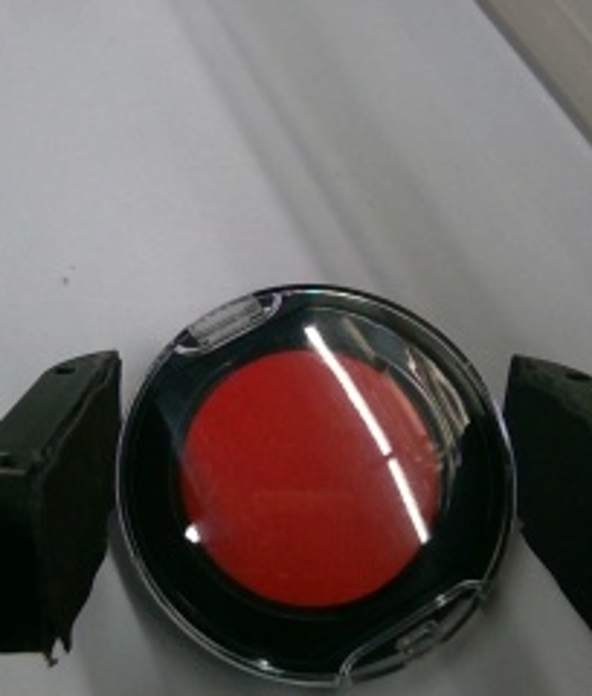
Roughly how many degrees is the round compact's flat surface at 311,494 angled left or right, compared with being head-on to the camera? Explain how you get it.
Normal (right, down, forward): (0.06, -0.34, -0.94)
Result: right by 5 degrees
